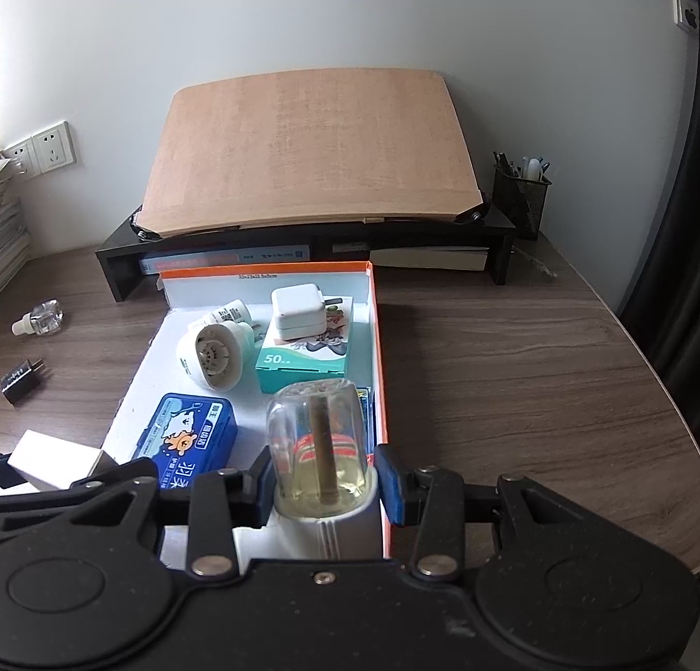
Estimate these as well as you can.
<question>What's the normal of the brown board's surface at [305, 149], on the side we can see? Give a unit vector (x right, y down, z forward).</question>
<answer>[0.01, -0.25, -0.97]</answer>
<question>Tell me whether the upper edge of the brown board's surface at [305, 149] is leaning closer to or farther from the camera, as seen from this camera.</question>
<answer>farther from the camera</answer>
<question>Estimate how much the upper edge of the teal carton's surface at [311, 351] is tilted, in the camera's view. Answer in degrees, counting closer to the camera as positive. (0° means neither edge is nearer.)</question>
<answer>-46</answer>
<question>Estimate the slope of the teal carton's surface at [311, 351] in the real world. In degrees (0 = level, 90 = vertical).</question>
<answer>1 deg</answer>
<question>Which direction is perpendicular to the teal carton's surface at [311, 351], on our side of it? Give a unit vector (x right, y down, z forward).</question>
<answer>[-0.01, -0.75, -0.66]</answer>
